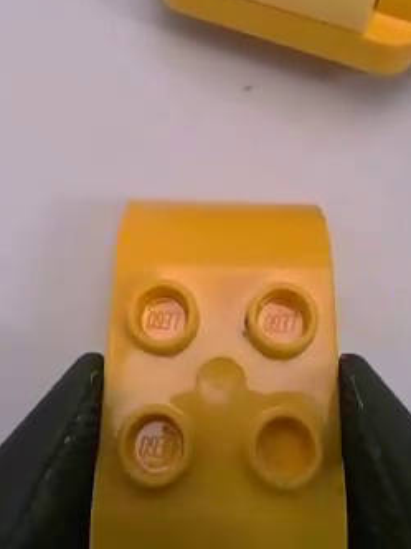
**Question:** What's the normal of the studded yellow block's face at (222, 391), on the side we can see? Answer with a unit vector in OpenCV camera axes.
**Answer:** x=-0.03, y=-0.24, z=-0.97

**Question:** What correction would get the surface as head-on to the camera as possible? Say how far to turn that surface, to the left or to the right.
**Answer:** 0°

